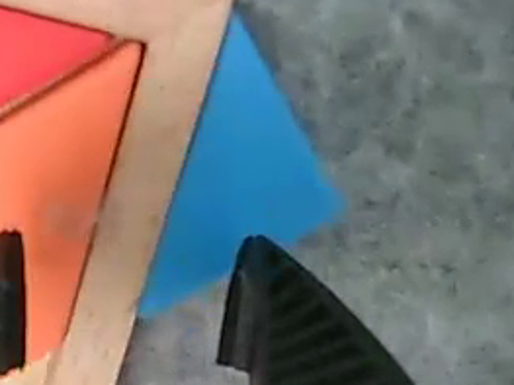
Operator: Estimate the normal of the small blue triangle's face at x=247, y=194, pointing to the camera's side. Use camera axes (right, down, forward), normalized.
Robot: x=0.18, y=0.38, z=-0.91
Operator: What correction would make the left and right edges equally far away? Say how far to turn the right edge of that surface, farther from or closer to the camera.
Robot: turn it closer to the camera by 10°
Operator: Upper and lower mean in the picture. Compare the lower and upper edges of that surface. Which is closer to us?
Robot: the upper edge
